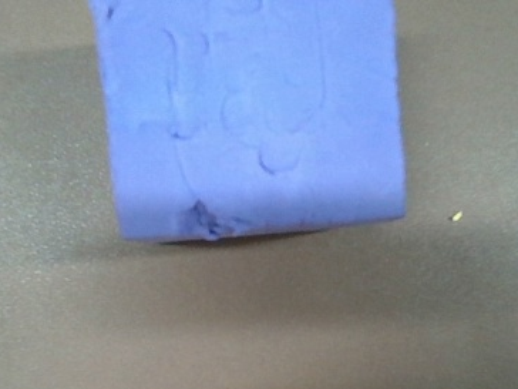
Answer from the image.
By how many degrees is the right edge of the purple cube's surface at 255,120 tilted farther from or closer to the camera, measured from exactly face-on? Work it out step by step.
Normal (right, down, forward): x=0.08, y=-0.09, z=-0.99
Result: Farther from the camera by 4°.
